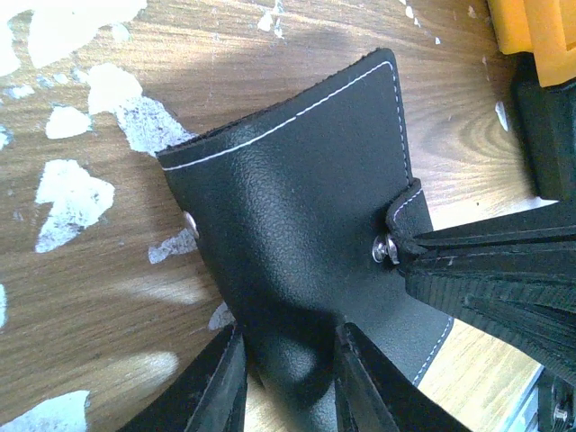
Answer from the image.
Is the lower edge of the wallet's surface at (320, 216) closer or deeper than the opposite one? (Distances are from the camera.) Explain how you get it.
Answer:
Normal (right, down, forward): (0.65, 0.11, -0.75)
Result: Deeper.
